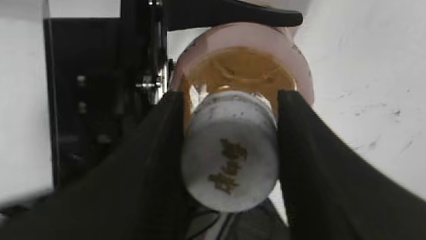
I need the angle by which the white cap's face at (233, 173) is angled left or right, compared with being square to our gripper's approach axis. Left by 5 degrees
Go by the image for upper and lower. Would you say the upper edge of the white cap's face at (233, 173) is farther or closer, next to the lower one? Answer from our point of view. Closer
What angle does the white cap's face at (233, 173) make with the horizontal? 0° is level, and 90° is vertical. 7 degrees
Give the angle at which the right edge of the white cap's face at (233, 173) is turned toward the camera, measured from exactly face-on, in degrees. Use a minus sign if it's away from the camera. 4
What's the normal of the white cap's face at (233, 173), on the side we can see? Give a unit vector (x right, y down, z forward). (-0.12, 0.29, -0.95)
